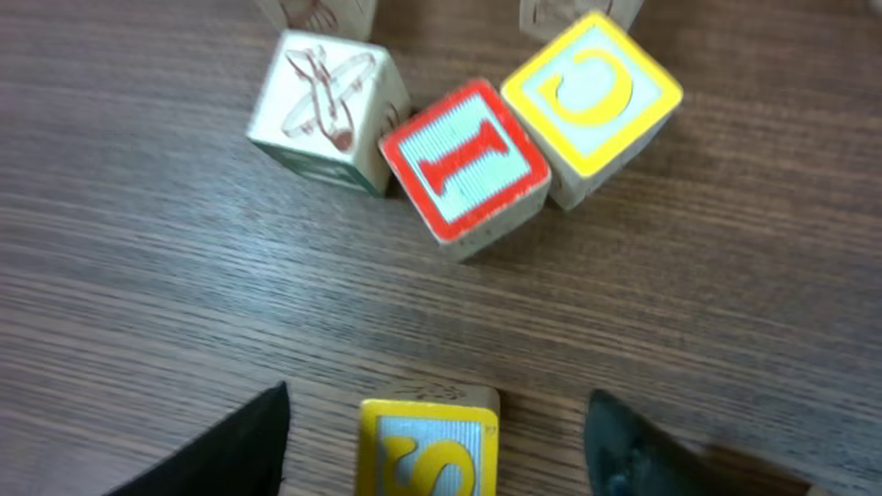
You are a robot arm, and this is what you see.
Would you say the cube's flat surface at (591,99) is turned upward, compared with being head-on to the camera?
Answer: Yes.
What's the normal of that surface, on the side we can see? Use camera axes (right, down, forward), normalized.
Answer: (-0.13, -0.16, -0.98)
